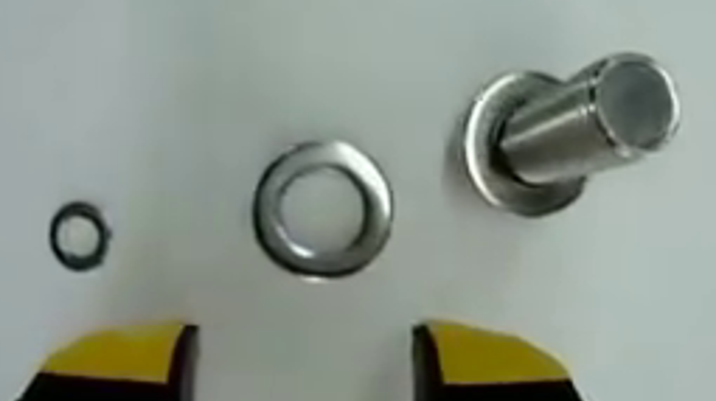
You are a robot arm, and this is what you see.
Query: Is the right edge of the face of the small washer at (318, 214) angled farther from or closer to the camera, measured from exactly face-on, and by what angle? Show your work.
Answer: Normal (right, down, forward): [0.06, -0.03, -1.00]
Result: 0 deg
